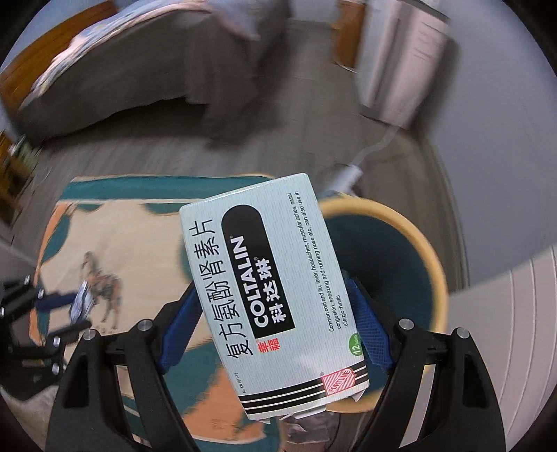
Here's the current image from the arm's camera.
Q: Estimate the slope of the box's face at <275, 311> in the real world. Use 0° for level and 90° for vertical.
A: 16°
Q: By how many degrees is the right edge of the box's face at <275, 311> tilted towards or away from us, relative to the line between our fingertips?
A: 2° away from us
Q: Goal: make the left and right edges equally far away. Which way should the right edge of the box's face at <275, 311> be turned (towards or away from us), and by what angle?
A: turn it 2° towards us
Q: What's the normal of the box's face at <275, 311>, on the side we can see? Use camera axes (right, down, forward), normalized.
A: (0.05, -0.18, -0.98)
